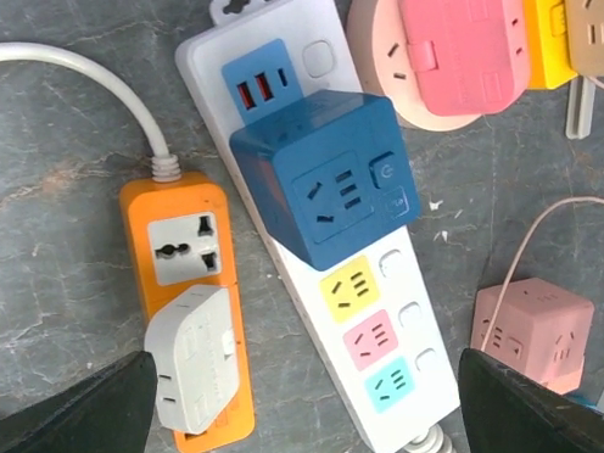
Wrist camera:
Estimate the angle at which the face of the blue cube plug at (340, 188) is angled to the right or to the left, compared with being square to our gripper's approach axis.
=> 26 deg right
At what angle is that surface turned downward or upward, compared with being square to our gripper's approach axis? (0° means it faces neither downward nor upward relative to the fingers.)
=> 27 deg up
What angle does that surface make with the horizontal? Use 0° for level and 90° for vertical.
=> 1 deg
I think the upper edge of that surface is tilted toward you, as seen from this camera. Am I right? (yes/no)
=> yes
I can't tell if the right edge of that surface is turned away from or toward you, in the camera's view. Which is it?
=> away
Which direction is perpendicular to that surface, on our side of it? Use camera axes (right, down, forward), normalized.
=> x=0.39, y=0.26, z=-0.88
